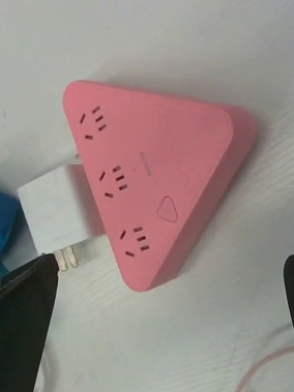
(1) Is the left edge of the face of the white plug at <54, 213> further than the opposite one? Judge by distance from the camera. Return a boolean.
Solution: true
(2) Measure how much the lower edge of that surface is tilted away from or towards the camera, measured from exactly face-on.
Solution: 7° away from the camera
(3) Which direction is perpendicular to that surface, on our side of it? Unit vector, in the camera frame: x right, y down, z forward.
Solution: [-0.48, 0.05, -0.87]
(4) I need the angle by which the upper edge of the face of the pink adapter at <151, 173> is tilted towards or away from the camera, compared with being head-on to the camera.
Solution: 6° towards the camera
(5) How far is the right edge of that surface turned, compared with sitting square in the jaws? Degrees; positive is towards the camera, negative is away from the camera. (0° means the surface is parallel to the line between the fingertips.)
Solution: 33
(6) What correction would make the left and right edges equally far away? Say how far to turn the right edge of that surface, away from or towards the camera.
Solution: turn it 36° away from the camera
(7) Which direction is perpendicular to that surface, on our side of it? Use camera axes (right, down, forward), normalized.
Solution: [-0.60, 0.13, -0.79]
